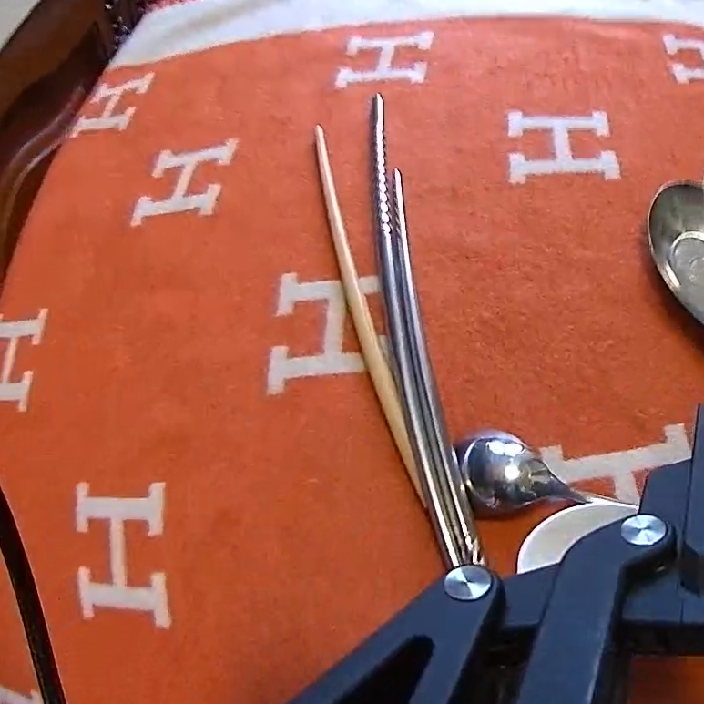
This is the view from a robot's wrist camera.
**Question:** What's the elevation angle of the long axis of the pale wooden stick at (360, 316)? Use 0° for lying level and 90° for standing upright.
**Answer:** 0°

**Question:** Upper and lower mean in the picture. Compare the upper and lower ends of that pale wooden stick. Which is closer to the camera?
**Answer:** Lower

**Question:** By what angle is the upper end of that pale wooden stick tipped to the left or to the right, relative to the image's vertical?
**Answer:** Left by 17°

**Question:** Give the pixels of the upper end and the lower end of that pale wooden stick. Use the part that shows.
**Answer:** (318, 126) and (429, 498)

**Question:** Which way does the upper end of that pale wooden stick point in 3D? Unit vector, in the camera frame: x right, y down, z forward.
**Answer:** x=-0.26, y=-0.82, z=0.51

